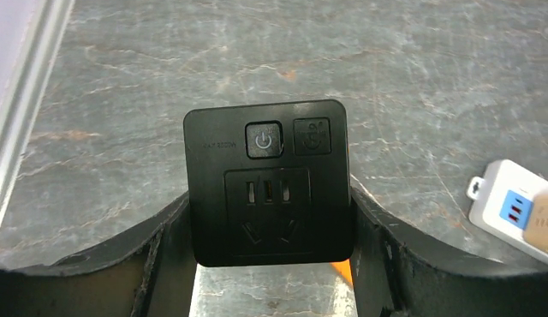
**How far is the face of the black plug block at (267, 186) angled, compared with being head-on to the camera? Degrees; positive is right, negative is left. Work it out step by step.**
Normal (right, down, forward): (-0.03, 0.06, -1.00)
Result: -3

